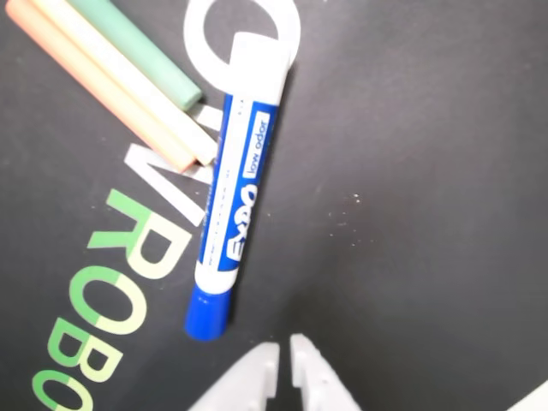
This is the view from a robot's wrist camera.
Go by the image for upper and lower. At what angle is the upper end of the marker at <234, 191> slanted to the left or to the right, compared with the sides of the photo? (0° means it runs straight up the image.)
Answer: To the right by 12 deg
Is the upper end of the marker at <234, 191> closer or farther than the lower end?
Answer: Closer
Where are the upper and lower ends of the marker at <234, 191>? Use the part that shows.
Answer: <267, 37> and <201, 340>
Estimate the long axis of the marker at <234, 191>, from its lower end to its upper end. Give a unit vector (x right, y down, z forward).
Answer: x=0.25, y=-0.91, z=-0.34
